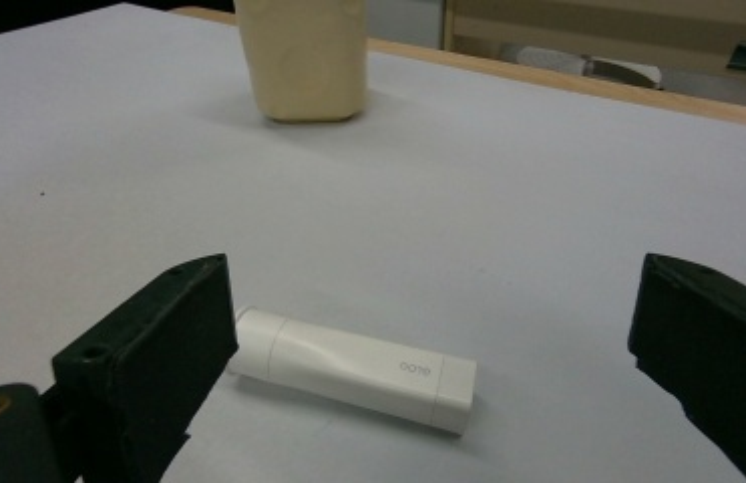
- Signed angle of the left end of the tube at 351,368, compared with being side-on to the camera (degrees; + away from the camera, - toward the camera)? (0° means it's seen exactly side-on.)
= 11
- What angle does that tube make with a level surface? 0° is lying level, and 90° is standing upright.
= 3 degrees
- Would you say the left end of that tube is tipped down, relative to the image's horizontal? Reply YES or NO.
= NO
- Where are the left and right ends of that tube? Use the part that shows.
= 229,337 and 473,399
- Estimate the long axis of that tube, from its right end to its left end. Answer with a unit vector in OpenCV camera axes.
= (-0.96, -0.20, 0.20)
